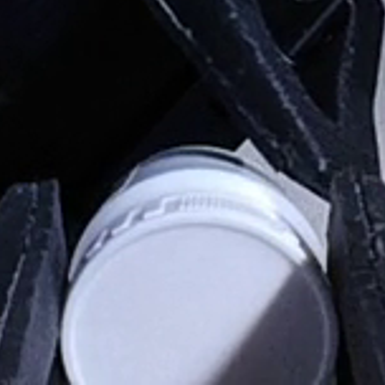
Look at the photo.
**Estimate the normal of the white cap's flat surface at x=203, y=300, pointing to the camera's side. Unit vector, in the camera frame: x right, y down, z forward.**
(-0.06, 0.06, -1.00)

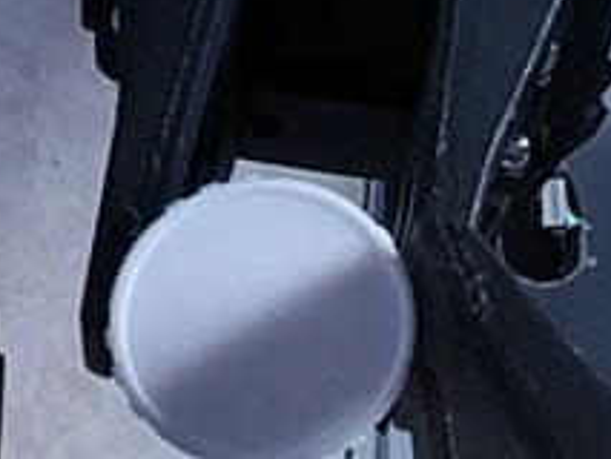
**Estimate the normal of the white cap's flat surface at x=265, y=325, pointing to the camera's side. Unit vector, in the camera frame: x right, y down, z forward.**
(0.08, -0.10, -0.99)

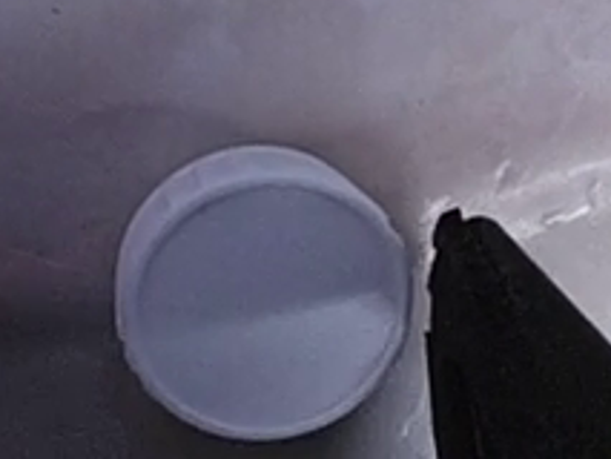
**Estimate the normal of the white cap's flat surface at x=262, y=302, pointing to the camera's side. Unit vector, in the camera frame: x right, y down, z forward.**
(0.21, 0.17, -0.96)

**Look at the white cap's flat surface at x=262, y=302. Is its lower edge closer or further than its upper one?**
Further

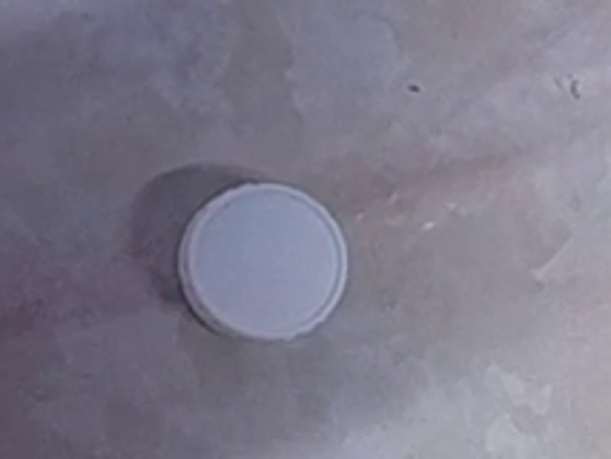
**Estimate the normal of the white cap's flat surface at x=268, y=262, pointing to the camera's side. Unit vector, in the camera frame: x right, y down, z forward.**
(0.21, -0.06, -0.98)

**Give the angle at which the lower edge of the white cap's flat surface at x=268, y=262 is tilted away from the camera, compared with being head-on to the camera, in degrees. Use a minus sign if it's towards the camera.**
-2

